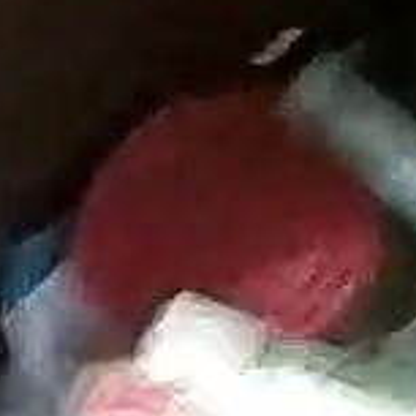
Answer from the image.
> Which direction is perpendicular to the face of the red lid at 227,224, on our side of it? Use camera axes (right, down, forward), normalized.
(0.01, -0.27, -0.96)
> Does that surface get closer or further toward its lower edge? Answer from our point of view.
Closer
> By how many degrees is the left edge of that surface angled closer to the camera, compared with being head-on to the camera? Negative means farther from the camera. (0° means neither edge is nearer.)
1
